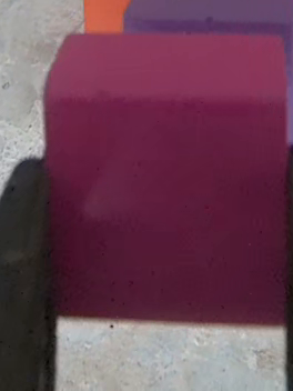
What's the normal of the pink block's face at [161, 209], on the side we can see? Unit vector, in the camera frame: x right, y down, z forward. [-0.03, 0.44, -0.90]
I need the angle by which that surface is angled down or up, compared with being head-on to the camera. 27° down
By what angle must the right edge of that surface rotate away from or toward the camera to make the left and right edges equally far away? turn it 1° away from the camera
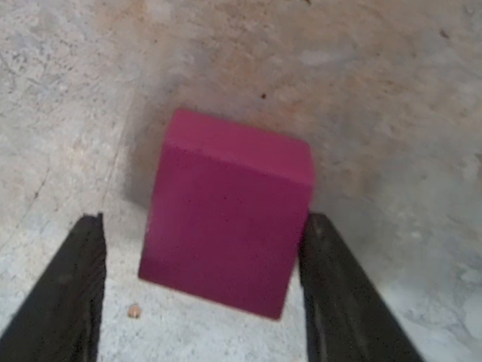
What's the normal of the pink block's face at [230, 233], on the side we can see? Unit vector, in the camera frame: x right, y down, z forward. [-0.07, 0.50, -0.86]
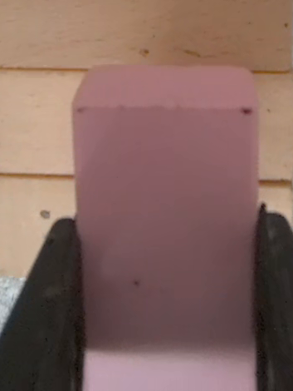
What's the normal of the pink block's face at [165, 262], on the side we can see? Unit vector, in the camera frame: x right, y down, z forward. [-0.03, 0.52, -0.85]
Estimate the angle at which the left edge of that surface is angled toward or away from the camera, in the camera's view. 0°
